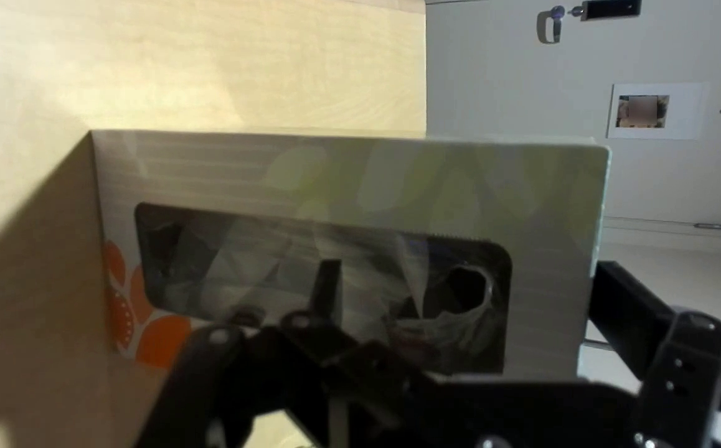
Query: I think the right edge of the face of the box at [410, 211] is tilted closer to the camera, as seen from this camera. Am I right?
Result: yes
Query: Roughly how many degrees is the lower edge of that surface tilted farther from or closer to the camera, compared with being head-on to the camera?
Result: farther by 10 deg
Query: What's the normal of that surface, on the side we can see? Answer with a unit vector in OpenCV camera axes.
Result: (-0.42, 0.19, -0.89)
